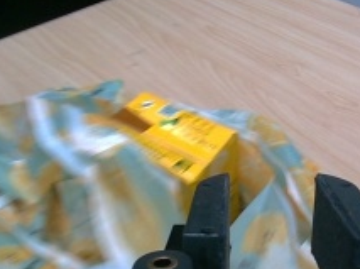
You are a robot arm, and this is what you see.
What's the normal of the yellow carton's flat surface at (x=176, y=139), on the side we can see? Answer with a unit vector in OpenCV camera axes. [-0.16, -0.69, -0.70]
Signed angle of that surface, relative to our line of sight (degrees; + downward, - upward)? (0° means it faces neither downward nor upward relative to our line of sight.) -44
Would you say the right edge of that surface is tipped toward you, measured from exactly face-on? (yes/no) Yes.
